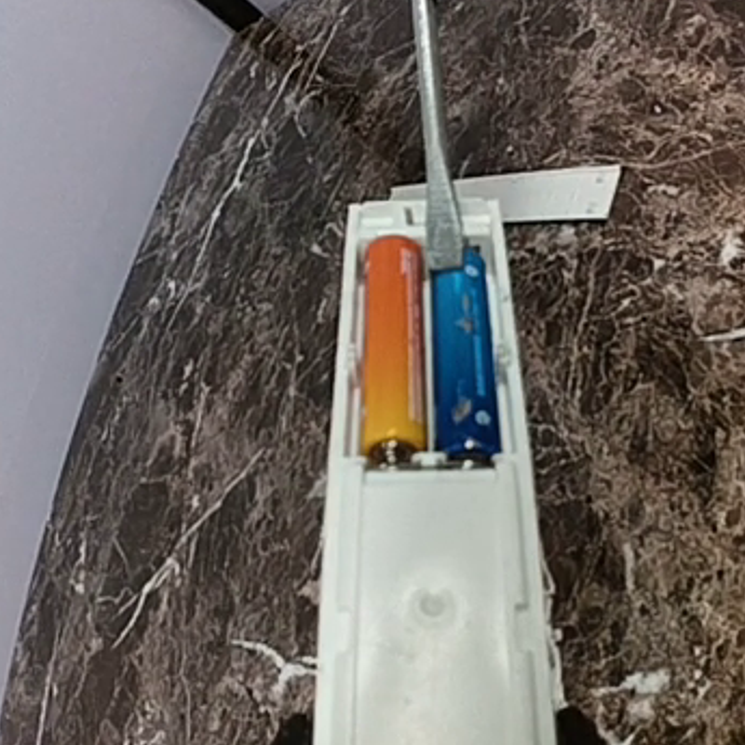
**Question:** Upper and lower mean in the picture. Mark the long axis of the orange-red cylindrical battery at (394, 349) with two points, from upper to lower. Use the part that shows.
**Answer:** (399, 236) and (390, 463)

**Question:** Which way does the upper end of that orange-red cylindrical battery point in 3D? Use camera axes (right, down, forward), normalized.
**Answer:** [0.05, -0.79, 0.61]

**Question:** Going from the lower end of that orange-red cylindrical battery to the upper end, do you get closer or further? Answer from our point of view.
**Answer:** Further.

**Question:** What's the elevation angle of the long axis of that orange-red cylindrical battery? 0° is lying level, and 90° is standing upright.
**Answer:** 6 degrees.

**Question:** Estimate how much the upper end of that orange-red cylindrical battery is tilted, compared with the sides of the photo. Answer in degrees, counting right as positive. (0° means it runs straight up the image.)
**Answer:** 2

